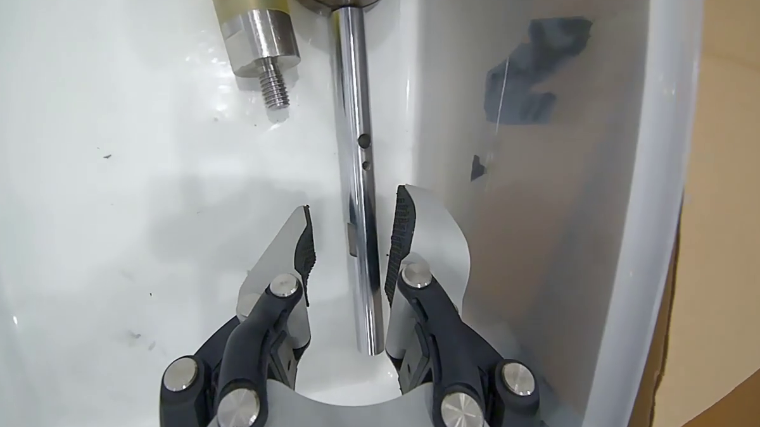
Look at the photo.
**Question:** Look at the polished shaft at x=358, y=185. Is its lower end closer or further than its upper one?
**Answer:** Further

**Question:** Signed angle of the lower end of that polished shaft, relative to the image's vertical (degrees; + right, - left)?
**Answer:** 4

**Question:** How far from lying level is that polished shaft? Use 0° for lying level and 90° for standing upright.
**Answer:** 2 deg

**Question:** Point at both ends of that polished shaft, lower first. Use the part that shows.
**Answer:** x=369, y=355 and x=345, y=7

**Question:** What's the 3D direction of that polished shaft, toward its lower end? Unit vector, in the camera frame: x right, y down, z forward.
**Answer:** x=0.05, y=0.97, z=0.25

